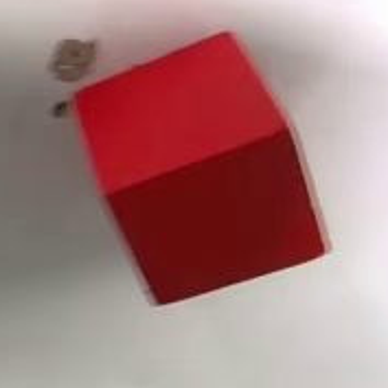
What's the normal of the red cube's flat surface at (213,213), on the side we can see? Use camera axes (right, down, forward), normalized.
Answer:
(0.29, 0.59, -0.75)
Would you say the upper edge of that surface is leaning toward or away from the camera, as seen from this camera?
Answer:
toward the camera
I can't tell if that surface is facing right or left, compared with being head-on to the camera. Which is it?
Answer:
right
